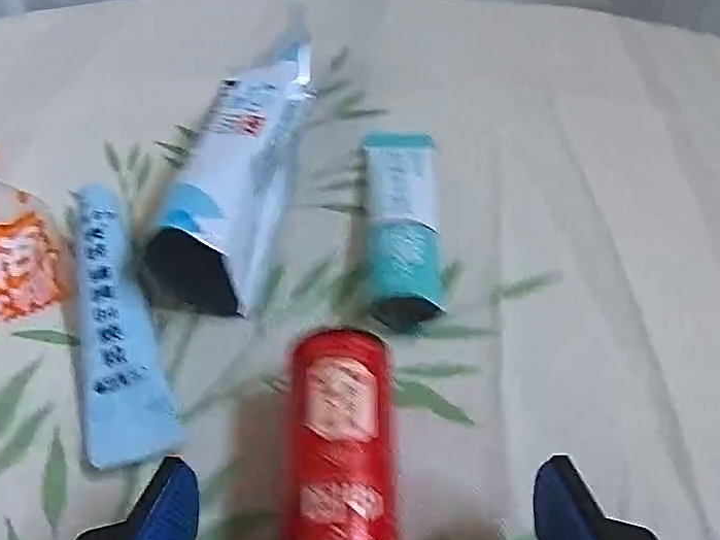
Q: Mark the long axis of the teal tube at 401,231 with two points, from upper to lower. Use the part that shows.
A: 397,131 and 405,332
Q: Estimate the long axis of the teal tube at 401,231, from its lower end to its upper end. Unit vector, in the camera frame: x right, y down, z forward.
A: (0.03, -0.64, 0.76)
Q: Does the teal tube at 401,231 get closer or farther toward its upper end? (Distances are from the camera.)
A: Farther.
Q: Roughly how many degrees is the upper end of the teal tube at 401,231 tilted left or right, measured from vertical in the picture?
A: Left by 2 deg.
